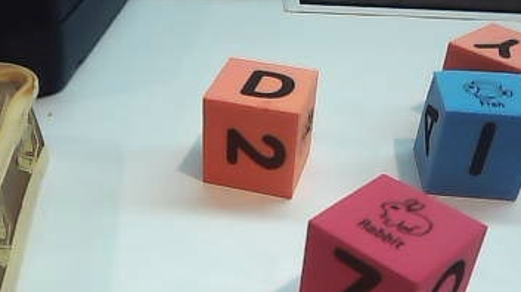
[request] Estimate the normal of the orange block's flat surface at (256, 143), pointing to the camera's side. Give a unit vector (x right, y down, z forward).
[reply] [-0.25, 0.48, -0.84]
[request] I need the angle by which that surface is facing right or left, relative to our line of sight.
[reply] 17° left
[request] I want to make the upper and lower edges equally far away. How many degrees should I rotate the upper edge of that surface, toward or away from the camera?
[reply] turn it 29° away from the camera
